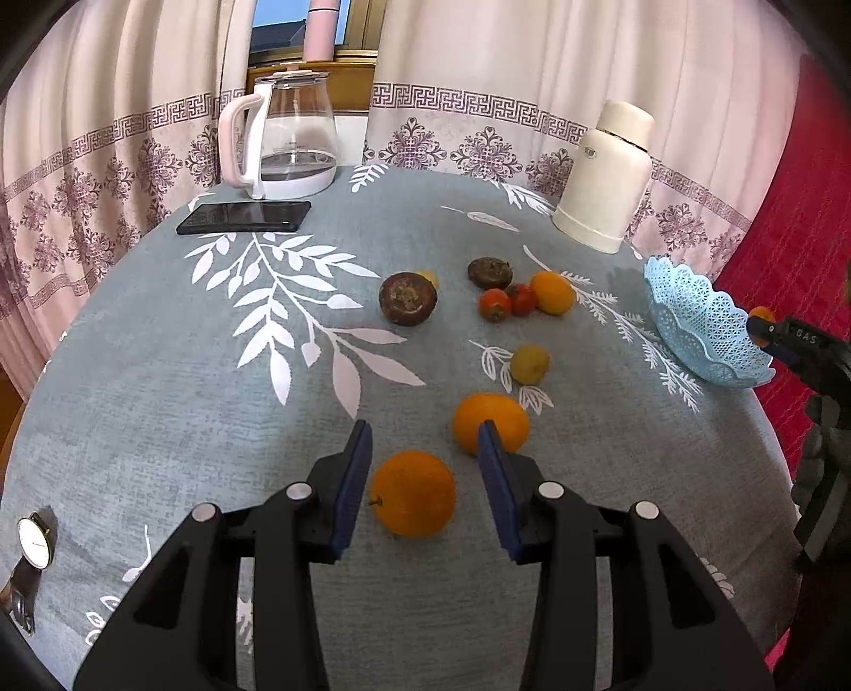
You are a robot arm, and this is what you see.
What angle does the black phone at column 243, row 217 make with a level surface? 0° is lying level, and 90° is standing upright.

1 degree

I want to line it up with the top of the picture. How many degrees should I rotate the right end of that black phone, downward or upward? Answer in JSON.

{"turn": "down", "degrees": 2}

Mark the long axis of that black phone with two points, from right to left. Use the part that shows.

column 310, row 217 and column 176, row 221

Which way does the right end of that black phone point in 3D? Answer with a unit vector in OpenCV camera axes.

x=0.98, y=0.06, z=0.19

